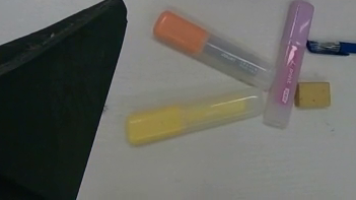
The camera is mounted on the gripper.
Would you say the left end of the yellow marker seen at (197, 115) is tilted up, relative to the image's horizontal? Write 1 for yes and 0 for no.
0
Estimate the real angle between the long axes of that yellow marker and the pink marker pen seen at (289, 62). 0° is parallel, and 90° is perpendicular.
65 deg
